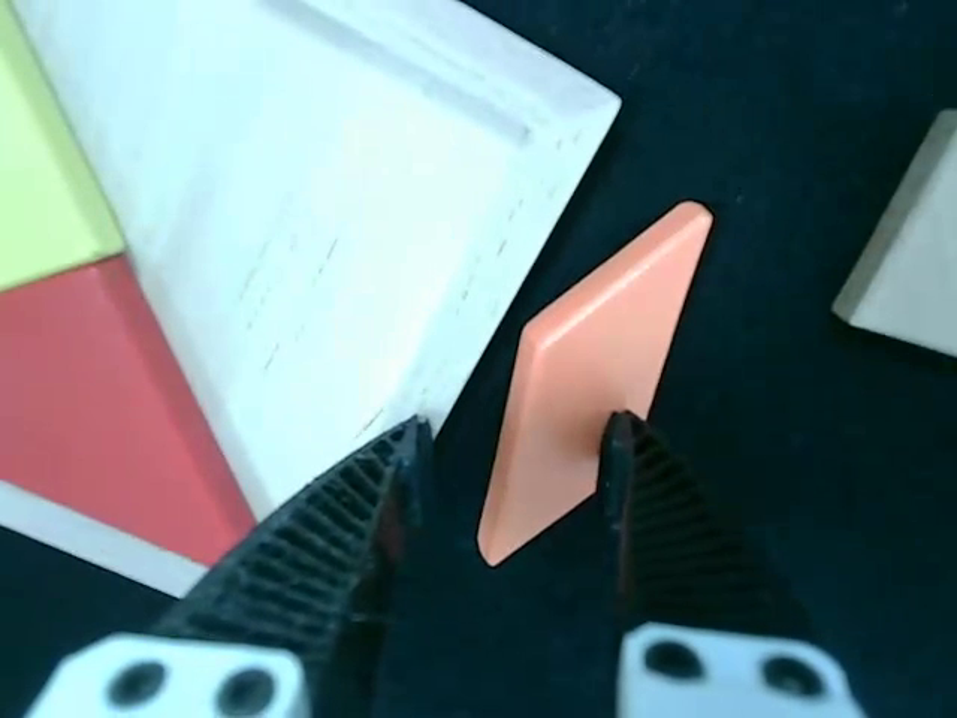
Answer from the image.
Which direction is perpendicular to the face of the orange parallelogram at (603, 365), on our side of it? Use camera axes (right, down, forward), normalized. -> (0.25, 0.46, -0.85)
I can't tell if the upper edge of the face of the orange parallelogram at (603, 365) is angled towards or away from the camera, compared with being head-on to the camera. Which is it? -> Towards the camera.
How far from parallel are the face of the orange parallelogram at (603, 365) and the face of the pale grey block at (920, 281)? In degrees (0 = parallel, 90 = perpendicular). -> 19 degrees.
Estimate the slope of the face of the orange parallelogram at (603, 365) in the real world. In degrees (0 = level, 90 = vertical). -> 15 degrees.
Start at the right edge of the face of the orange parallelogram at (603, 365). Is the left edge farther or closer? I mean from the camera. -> Closer.
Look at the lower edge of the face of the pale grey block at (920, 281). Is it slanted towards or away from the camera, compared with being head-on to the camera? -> Away from the camera.
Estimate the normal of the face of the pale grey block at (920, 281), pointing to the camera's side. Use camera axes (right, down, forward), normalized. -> (-0.06, 0.36, -0.93)
